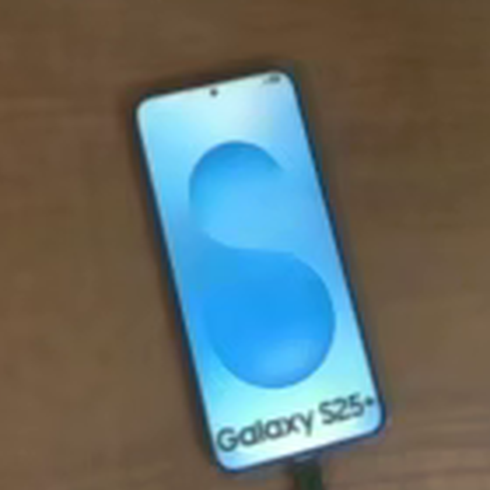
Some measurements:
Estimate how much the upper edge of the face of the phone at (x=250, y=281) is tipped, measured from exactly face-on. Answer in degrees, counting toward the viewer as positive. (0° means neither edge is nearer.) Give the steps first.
Normal (right, down, forward): x=0.21, y=-0.06, z=-0.98
Result: -2
